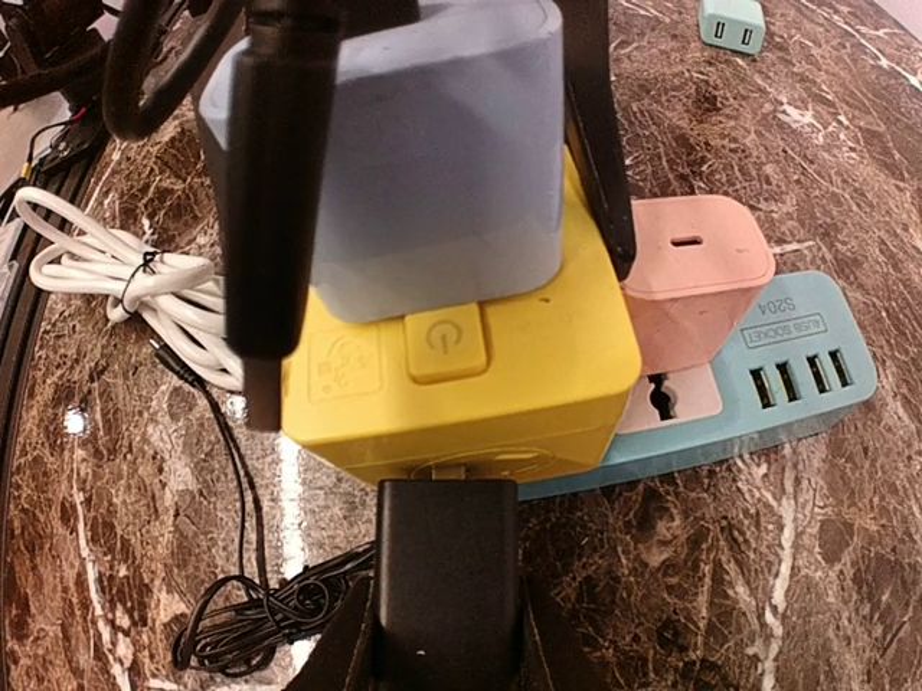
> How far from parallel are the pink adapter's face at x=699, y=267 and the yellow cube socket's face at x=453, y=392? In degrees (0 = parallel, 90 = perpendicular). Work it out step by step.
Normal (right, down, forward): x=-0.10, y=-0.45, z=-0.89
Other normal: x=-0.15, y=-0.38, z=-0.91
Result: 5 degrees
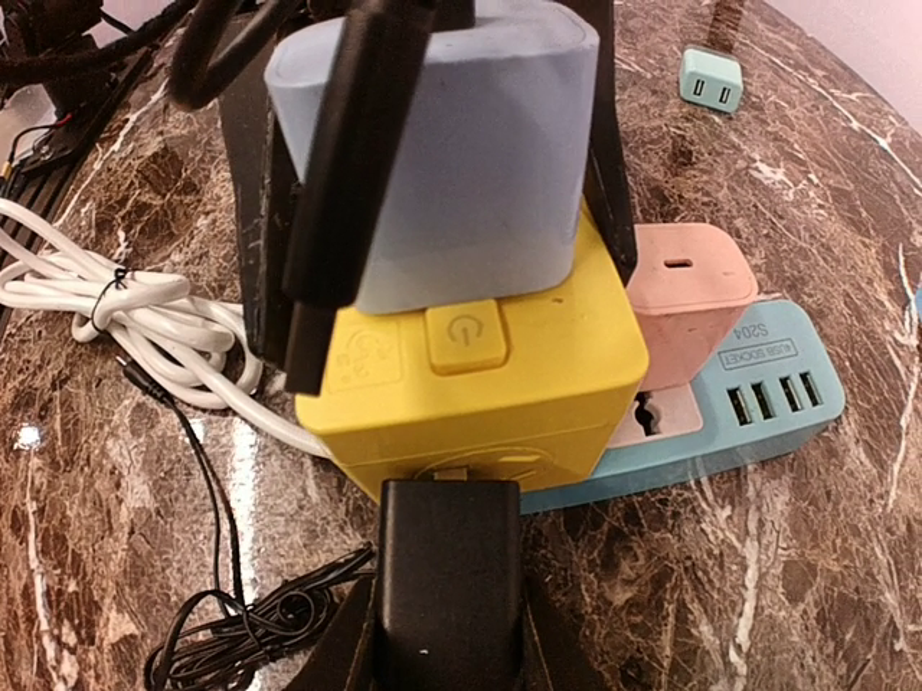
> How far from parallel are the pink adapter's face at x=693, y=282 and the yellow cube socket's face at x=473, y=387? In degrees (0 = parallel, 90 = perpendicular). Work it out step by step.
Normal (right, down, forward): x=-0.01, y=-0.54, z=-0.84
Other normal: x=-0.06, y=-0.44, z=-0.89
Result: 7 degrees
